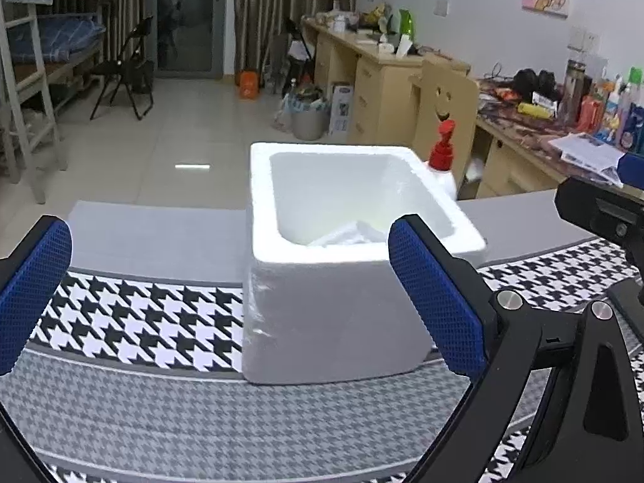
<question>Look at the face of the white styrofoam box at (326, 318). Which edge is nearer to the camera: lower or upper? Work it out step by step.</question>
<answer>Normal (right, down, forward): x=0.16, y=0.63, z=-0.76
Result: upper</answer>
